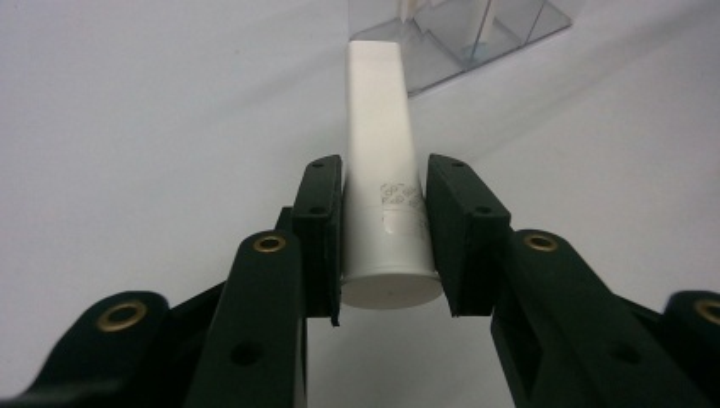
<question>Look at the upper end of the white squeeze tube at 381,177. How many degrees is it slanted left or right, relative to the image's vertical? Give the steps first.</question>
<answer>Ends: upper 375,39; lower 386,308
Result: Left by 2°.</answer>
